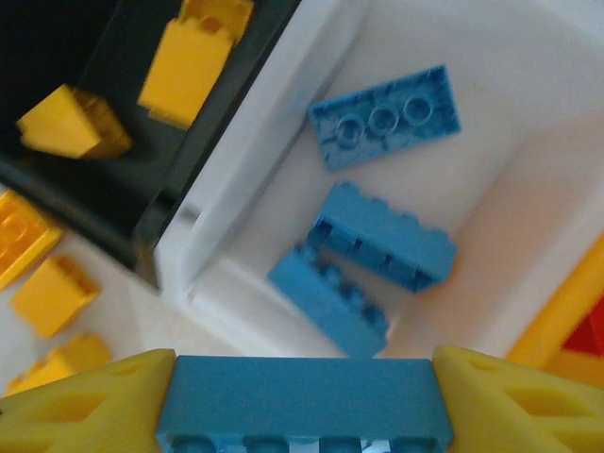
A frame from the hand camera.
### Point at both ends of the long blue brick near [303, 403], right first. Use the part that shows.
[447, 401] and [160, 405]

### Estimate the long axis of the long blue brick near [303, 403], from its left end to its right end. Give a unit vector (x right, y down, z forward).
(1.00, -0.03, -0.02)

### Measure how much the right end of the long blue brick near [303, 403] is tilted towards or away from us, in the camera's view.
Towards by 2 degrees

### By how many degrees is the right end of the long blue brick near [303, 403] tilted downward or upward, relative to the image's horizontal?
Up by 1 degree

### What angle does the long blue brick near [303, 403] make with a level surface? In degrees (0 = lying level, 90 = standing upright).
5 degrees

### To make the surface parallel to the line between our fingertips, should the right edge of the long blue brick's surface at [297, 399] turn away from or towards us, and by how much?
Turn it away from us by 2 degrees

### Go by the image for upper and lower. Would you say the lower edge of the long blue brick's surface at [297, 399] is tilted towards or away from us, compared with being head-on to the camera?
Towards

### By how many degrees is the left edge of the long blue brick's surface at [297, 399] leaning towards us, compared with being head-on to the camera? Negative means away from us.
-3

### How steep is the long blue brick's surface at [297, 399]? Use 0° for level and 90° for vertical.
59 degrees

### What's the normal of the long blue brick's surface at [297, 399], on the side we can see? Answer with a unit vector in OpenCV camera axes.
(-0.04, -0.79, -0.61)

